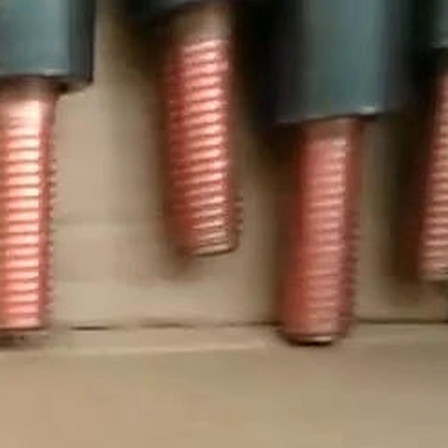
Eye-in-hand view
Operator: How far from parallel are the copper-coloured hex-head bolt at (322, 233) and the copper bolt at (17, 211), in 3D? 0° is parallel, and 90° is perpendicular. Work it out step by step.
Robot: Ends: upper (332, 119); lower (313, 343)
Axis, lower to upper (right, down, forward): x=0.02, y=-0.99, z=-0.13
Other ends: upper (20, 78); lower (15, 337)
Other axis, lower to upper: x=0.02, y=-1.00, z=0.01
Result: 8 deg
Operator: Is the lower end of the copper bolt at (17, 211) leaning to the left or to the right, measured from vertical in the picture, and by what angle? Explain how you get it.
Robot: Ends: lower (15, 337); upper (20, 78)
Result: 1 deg left
